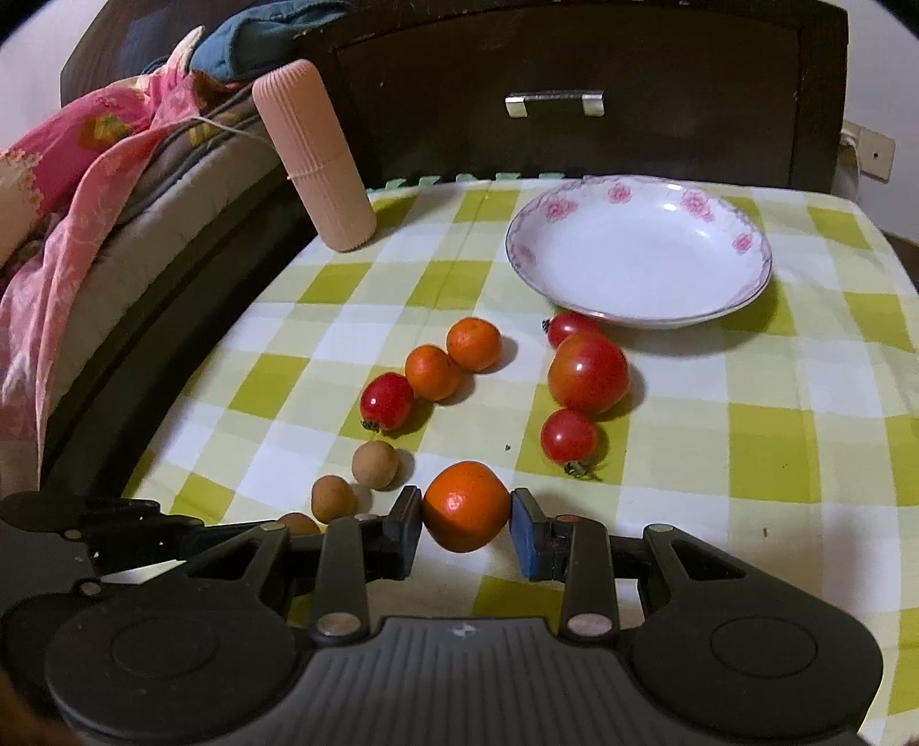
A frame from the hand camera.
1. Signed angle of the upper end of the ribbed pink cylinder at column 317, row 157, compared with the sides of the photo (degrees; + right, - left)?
-23
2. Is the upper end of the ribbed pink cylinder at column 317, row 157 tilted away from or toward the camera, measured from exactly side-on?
Toward.
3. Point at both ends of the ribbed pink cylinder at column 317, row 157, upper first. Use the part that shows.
column 280, row 67 and column 357, row 248
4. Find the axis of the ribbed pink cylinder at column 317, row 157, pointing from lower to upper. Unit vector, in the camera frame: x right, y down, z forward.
[-0.21, -0.62, -0.76]
